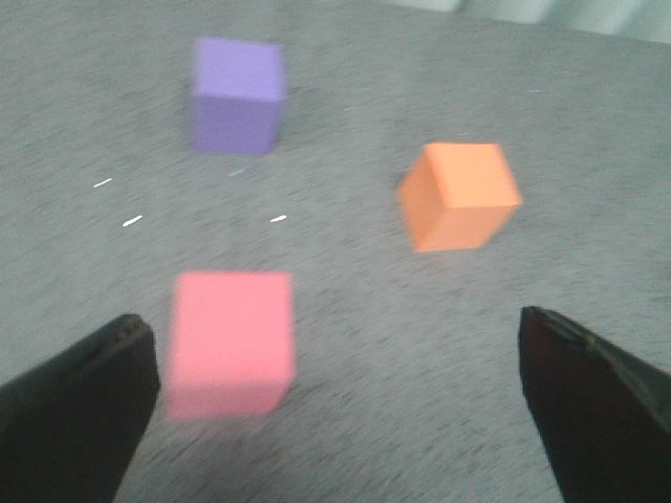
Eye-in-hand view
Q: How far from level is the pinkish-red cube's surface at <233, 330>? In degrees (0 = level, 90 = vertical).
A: 2°.
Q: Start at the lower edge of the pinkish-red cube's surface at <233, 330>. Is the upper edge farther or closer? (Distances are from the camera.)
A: Farther.
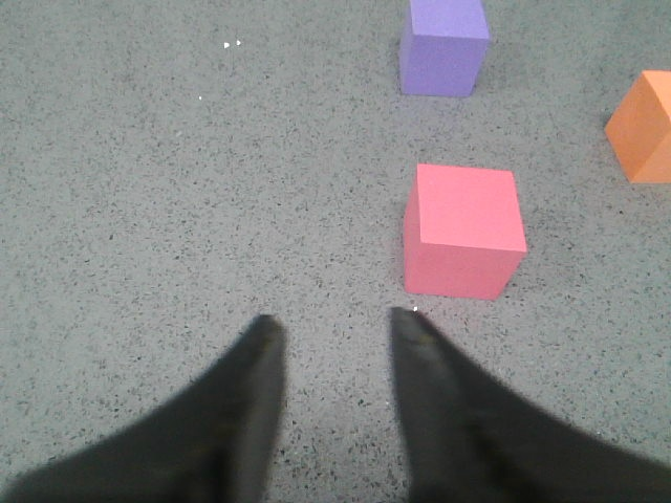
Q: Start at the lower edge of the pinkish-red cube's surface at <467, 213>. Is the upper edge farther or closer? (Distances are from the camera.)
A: Farther.
